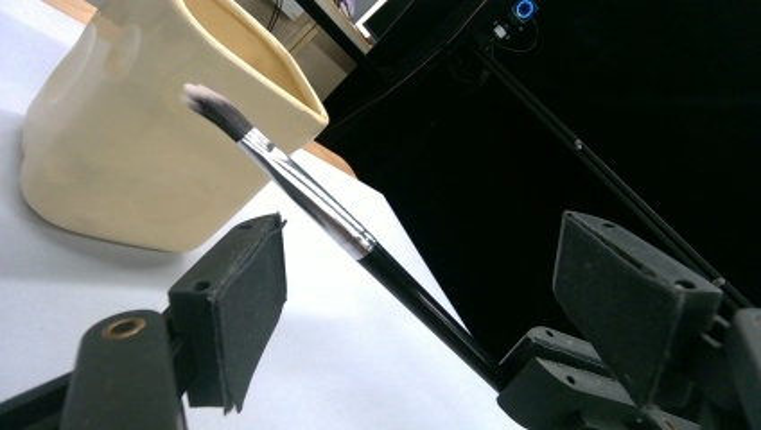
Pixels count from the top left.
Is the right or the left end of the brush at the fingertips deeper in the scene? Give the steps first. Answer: Ends: right (506, 384); left (189, 81)
Axis, left to right (right, down, forward): [0.66, 0.67, 0.34]
Result: Right.
